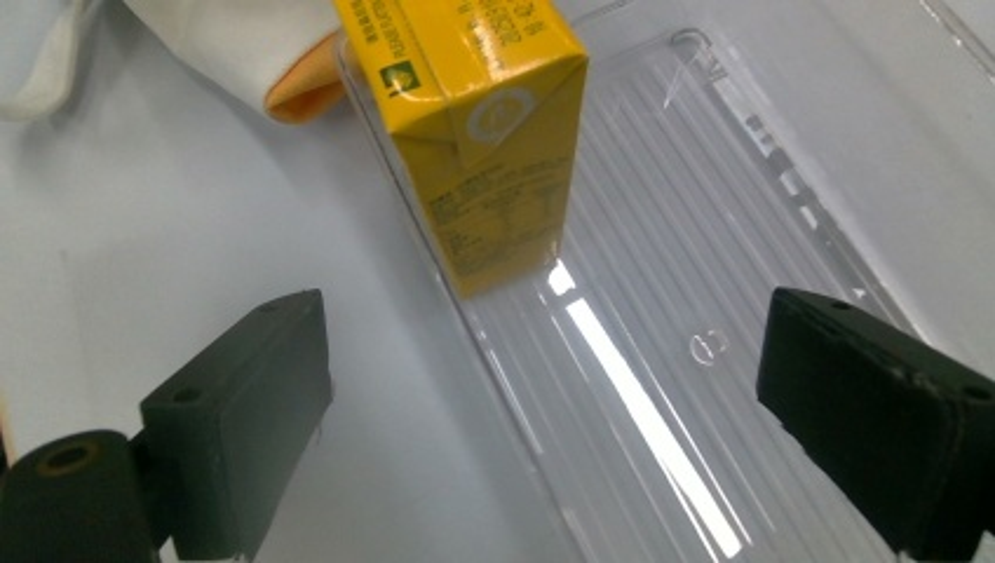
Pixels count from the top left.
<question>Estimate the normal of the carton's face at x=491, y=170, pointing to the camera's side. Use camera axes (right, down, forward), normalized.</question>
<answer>[0.40, 0.87, -0.30]</answer>
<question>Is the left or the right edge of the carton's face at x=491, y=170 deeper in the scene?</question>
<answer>Right</answer>
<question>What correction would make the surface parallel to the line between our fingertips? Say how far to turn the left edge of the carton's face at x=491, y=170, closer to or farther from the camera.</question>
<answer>Turn it farther from the camera by 23 degrees</answer>
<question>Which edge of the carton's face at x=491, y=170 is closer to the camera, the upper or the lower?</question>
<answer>Upper</answer>
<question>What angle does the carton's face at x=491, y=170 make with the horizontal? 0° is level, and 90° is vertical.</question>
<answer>87 degrees</answer>
